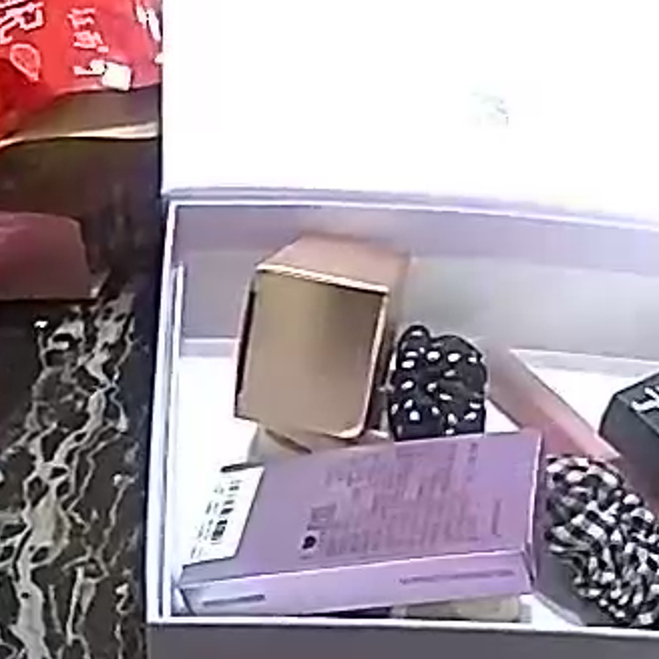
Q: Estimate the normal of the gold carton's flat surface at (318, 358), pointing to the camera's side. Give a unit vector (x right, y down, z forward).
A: (-0.08, 0.18, -0.98)
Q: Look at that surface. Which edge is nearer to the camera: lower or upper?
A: the upper edge
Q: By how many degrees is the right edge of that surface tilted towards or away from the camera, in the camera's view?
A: 5 degrees towards the camera
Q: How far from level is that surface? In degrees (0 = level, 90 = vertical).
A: 73 degrees
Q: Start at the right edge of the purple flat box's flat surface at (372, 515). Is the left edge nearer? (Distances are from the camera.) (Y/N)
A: N
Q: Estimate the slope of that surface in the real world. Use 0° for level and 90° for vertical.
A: 19 degrees
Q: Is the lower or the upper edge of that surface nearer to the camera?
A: the lower edge
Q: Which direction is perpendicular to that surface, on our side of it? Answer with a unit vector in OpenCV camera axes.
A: (-0.27, -0.81, -0.52)
